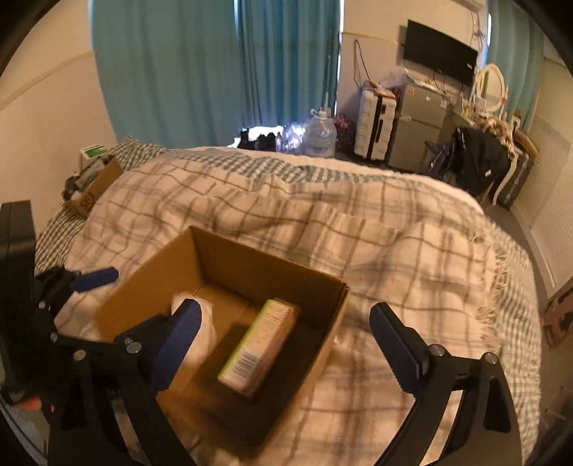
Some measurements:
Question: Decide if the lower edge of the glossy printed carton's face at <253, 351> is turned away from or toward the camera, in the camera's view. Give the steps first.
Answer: Normal (right, down, forward): x=0.17, y=-0.67, z=-0.72
Result: Toward

